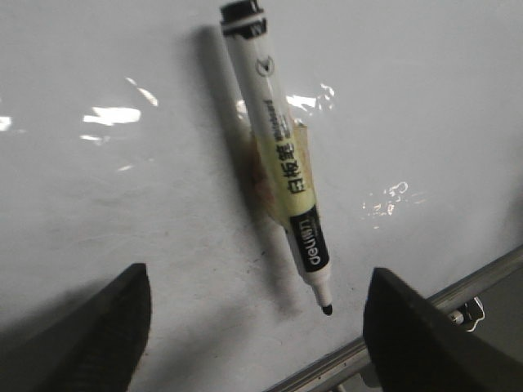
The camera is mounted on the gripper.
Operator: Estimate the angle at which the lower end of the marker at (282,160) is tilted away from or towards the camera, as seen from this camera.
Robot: 24 deg away
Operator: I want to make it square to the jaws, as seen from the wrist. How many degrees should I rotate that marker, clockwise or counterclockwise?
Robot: turn it 20 deg clockwise
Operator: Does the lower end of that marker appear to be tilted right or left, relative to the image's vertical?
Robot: right
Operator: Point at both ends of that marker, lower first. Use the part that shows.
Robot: (329,314) and (234,2)
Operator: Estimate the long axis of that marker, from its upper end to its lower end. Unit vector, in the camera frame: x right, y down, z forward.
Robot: [0.29, 0.86, 0.41]
